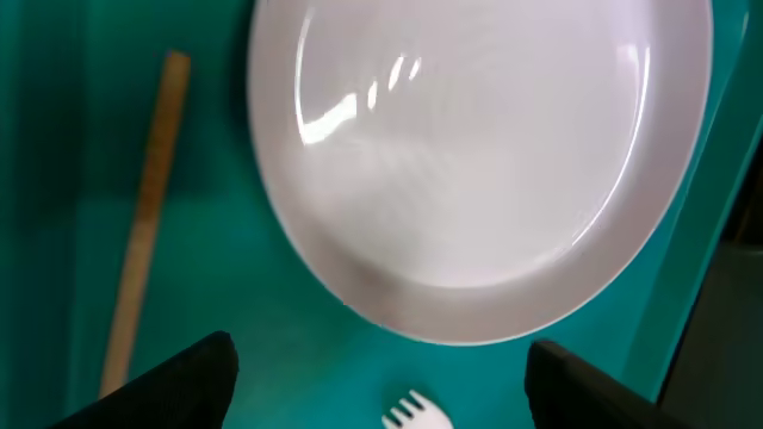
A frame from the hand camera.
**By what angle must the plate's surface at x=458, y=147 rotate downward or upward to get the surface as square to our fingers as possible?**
turn it down by 12 degrees

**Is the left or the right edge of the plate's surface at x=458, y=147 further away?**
right

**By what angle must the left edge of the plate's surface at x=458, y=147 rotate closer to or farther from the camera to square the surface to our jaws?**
turn it farther from the camera by 20 degrees

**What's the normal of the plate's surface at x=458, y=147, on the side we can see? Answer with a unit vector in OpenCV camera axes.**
[0.33, 0.23, -0.92]

